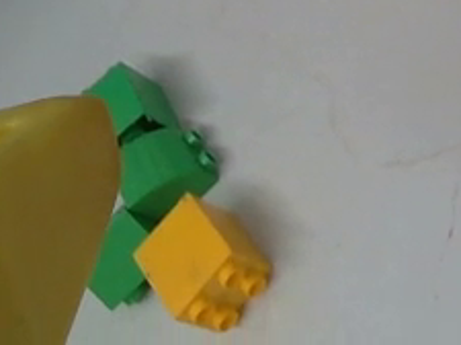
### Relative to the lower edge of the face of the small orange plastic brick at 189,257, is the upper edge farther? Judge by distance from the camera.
yes

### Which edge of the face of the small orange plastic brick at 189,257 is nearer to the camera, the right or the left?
right

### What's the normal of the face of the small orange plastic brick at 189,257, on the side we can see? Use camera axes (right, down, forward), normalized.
(-0.55, -0.32, -0.77)

